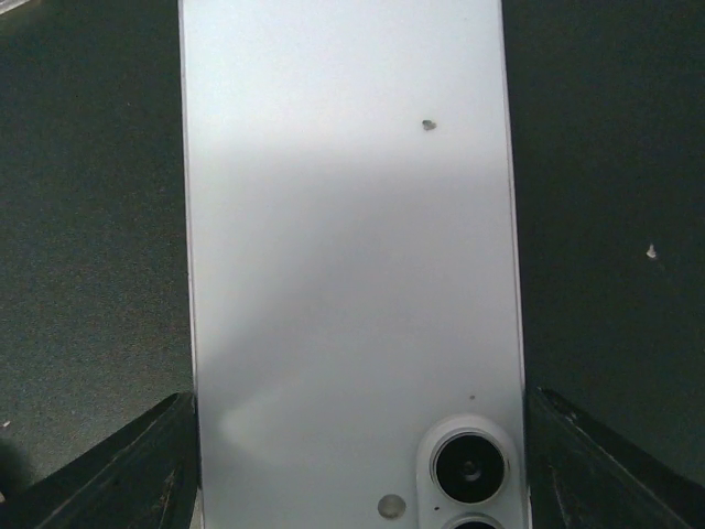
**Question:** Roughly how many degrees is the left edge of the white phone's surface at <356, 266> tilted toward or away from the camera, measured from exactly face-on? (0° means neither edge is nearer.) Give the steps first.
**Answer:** Normal (right, down, forward): x=-0.05, y=-0.03, z=-1.00
Result: 2 degrees away

